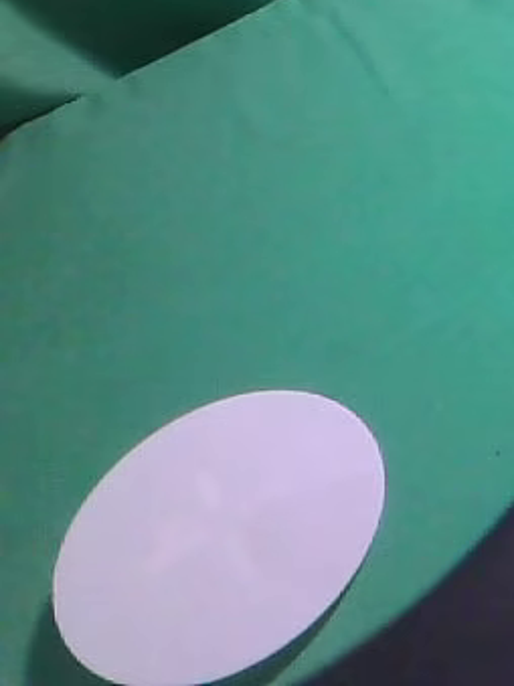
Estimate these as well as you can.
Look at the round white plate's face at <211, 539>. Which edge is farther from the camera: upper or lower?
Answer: Upper.
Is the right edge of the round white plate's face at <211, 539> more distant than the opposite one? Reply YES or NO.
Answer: NO
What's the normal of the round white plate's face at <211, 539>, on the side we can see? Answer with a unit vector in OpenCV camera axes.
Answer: [-0.38, -0.63, -0.67]
